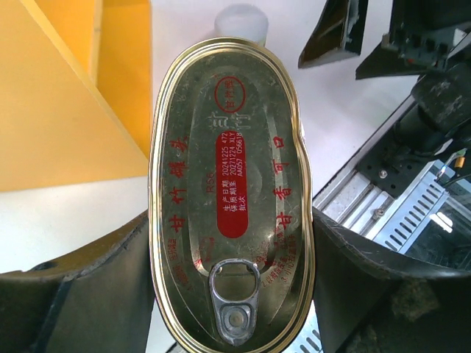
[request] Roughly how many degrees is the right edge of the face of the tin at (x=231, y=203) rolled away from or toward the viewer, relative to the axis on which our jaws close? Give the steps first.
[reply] Normal (right, down, forward): (0.05, -0.25, -0.97)
Line between the fingertips: (1.00, -0.01, -0.01)
Result: 3° away from the viewer
